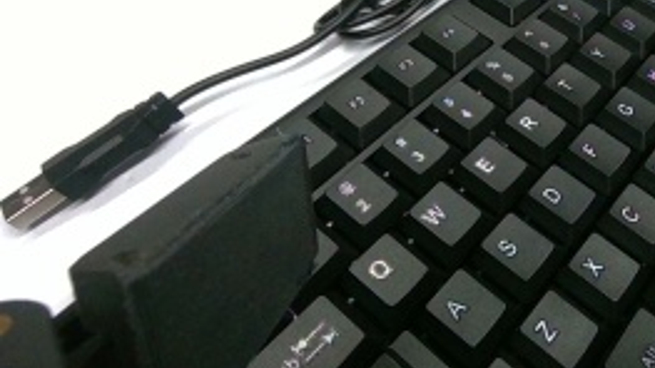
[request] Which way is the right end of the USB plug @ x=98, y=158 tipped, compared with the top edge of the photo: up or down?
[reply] Up.
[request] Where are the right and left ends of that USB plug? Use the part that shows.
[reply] x=174, y=104 and x=6, y=221
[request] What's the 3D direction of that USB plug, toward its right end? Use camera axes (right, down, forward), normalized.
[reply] (0.70, -0.69, 0.17)
